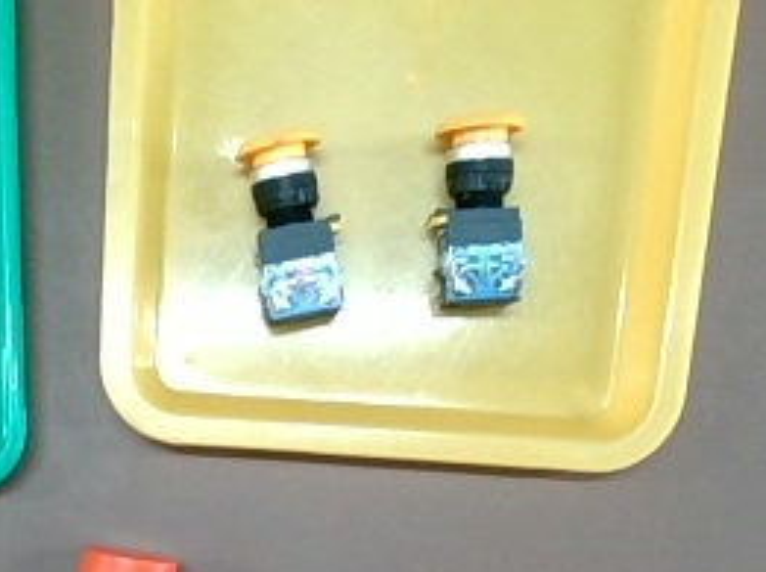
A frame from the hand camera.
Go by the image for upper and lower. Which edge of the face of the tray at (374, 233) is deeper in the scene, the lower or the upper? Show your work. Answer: Normal (right, down, forward): x=0.11, y=-0.15, z=-0.98
Result: Upper
